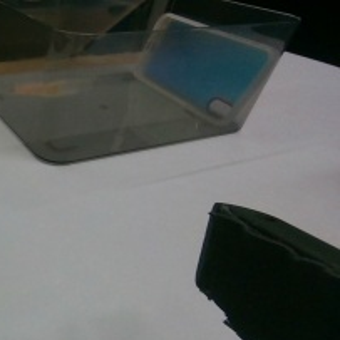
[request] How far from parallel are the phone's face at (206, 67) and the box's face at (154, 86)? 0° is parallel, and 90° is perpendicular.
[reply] 1°
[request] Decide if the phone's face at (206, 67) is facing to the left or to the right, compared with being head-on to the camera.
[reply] to the right
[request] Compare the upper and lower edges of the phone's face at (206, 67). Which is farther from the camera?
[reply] the lower edge
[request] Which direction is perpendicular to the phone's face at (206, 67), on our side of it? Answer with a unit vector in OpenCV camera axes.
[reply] [0.66, 0.55, -0.52]
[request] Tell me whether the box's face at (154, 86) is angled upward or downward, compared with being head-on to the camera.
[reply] downward
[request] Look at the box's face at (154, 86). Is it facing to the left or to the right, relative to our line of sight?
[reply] to the right
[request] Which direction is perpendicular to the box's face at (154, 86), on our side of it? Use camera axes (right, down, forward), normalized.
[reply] [0.65, 0.55, -0.52]
